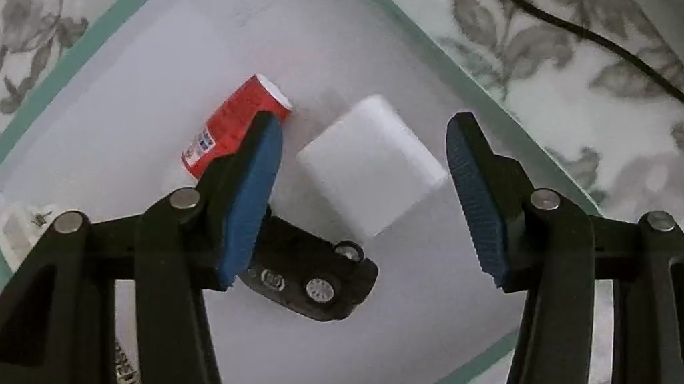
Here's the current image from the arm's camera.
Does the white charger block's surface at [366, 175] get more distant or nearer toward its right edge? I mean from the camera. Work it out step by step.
Normal (right, down, forward): (-0.21, 0.09, -0.97)
Result: nearer
